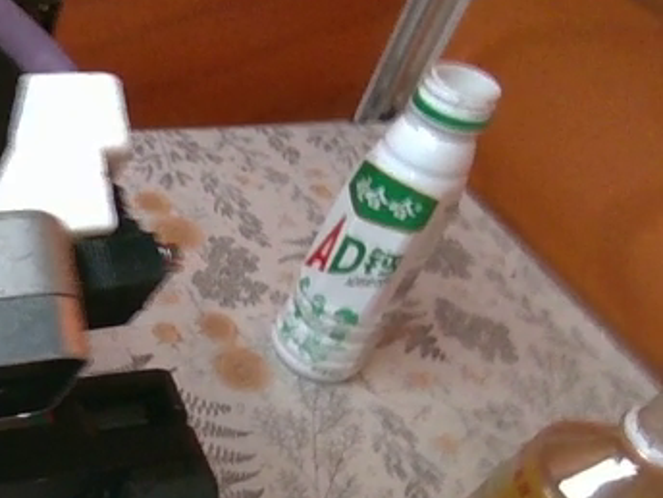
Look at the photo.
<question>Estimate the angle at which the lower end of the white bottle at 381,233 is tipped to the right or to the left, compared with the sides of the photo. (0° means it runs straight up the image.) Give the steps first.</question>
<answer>Ends: lower 304,376; upper 469,67
Result: 28 deg to the left.</answer>
